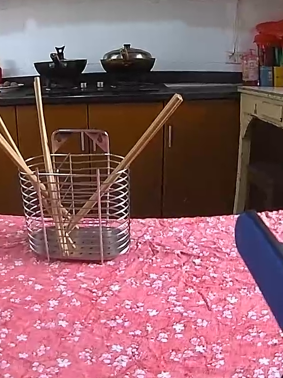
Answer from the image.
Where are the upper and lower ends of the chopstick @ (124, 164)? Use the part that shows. (181, 95) and (65, 231)
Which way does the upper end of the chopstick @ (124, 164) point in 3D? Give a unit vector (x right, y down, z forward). [0.64, -0.73, -0.24]
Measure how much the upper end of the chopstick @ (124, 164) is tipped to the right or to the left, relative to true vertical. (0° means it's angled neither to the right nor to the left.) 39 degrees to the right
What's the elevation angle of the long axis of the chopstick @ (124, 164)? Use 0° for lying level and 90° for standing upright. 51 degrees
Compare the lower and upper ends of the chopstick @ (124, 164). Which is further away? the lower end
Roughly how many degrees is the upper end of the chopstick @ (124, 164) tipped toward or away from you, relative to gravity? 1 degree away from me
